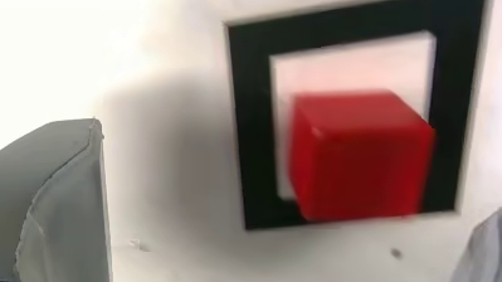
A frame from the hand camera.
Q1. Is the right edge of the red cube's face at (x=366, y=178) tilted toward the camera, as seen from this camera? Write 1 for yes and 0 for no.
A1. 0

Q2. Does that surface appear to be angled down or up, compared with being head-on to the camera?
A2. down

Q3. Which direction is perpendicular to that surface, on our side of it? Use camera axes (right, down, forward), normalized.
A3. (0.14, 0.41, -0.90)

